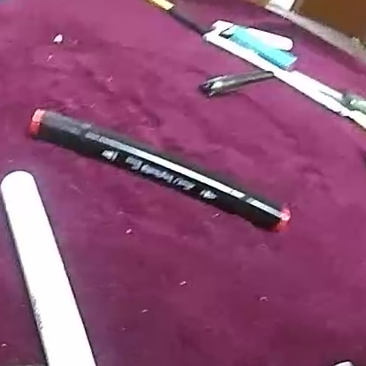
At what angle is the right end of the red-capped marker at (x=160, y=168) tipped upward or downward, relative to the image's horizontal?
down by 23°
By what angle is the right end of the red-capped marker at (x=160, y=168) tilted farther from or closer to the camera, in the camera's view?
farther by 6°
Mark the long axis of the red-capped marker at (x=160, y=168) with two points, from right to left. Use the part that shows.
(x=285, y=226) and (x=31, y=120)
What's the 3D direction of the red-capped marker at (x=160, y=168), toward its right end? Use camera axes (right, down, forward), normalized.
[0.91, 0.38, 0.15]
